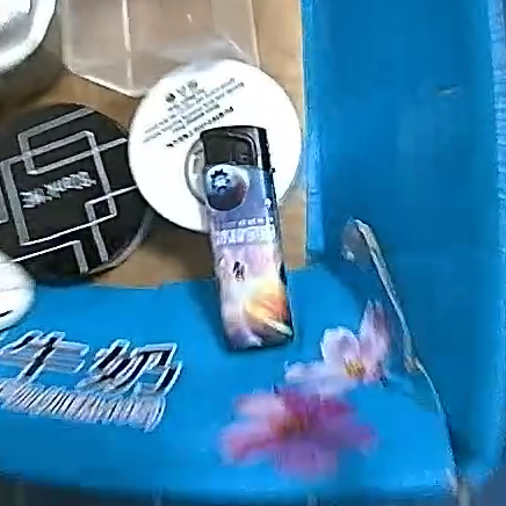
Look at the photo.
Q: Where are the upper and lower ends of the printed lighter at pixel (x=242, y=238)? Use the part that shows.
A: (x=224, y=126) and (x=261, y=348)
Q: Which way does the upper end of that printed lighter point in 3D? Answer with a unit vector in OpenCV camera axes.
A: x=-0.16, y=-0.99, z=0.04
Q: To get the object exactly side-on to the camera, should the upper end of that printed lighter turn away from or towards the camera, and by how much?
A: turn it towards the camera by 4 degrees
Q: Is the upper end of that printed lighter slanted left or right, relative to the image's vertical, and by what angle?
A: left by 9 degrees
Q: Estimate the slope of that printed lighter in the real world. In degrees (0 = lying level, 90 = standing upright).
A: 1 degree
